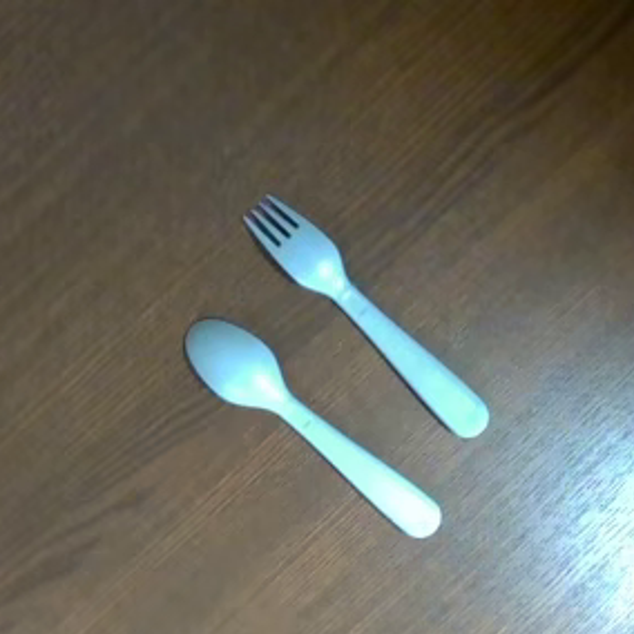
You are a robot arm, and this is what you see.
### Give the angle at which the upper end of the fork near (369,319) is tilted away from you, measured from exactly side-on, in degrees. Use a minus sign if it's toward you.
-8

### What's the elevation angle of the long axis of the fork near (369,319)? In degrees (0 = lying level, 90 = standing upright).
2°

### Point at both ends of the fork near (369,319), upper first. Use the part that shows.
(256,205) and (481,431)

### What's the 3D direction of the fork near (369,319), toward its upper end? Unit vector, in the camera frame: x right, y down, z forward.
(-0.71, -0.70, -0.07)

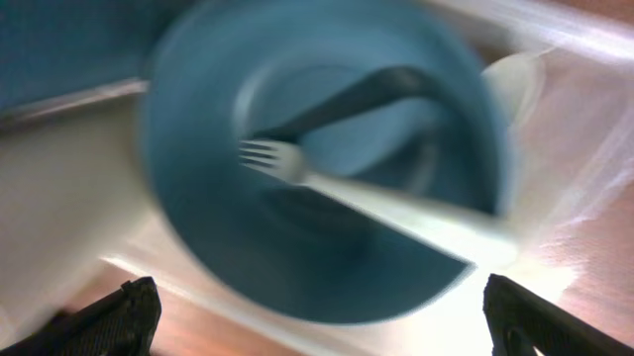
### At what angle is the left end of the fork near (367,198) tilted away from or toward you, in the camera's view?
away by 37°

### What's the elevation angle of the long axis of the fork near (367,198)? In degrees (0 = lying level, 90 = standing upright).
30°

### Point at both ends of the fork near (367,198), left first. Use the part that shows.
(240,145) and (515,260)

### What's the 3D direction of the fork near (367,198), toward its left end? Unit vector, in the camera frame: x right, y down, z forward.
(-0.71, -0.30, 0.64)

